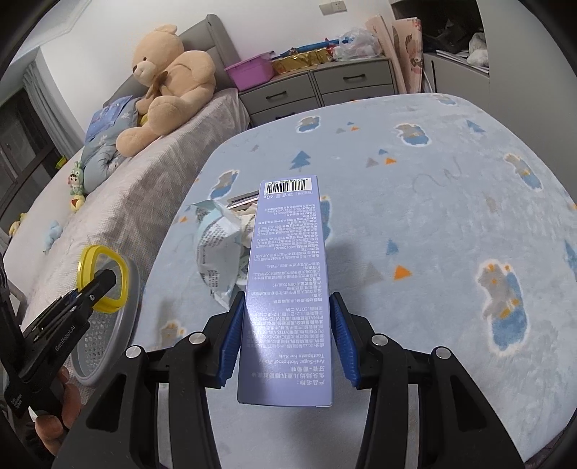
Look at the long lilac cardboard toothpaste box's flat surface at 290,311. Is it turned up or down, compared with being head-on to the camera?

Up.

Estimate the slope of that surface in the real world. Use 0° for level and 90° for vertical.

11 deg.

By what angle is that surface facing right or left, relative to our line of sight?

9 deg left.

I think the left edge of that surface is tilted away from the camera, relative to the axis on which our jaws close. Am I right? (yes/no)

Yes.

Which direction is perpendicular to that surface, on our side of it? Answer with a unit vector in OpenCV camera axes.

[-0.15, -0.61, -0.77]

